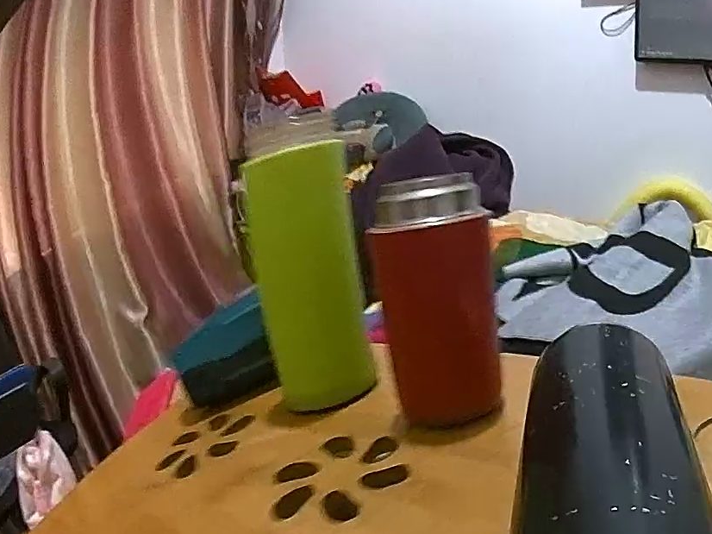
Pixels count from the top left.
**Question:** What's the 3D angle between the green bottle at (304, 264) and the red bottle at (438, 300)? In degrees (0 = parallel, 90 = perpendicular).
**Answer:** 2°.

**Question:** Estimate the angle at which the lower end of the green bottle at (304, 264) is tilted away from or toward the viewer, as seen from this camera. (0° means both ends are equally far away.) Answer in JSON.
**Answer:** {"direction": "away", "degrees": 8}

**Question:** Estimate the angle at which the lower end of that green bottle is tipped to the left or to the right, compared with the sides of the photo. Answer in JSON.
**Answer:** {"direction": "right", "degrees": 8}

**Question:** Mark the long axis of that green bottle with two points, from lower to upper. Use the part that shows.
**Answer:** (332, 407) and (291, 121)

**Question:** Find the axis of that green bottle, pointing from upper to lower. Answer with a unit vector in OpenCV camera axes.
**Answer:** (0.17, 0.97, 0.16)

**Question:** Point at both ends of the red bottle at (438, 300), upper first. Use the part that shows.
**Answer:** (424, 177) and (457, 424)

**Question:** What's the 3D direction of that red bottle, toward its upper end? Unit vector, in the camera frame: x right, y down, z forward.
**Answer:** (-0.20, -0.97, -0.14)

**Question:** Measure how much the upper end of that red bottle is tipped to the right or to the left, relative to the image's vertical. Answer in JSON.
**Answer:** {"direction": "left", "degrees": 8}

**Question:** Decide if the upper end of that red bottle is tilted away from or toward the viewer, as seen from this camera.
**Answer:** Toward.

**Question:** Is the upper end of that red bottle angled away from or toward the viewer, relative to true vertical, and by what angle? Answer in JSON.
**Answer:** {"direction": "away", "degrees": 3}

